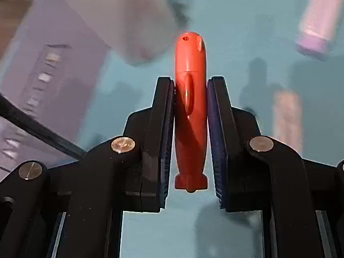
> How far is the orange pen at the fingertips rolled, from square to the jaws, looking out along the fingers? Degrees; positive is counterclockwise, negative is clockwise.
0
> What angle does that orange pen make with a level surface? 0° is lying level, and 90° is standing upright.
18°
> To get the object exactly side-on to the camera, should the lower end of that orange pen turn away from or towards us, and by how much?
Turn it away from us by 3°
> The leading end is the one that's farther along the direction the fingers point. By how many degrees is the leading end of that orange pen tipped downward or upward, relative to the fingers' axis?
Up by 52°
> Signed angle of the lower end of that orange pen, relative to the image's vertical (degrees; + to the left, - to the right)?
0
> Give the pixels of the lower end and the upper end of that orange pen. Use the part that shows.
(189, 192) and (191, 31)
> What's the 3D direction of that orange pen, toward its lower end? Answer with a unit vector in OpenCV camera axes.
(-0.02, 1.00, 0.00)
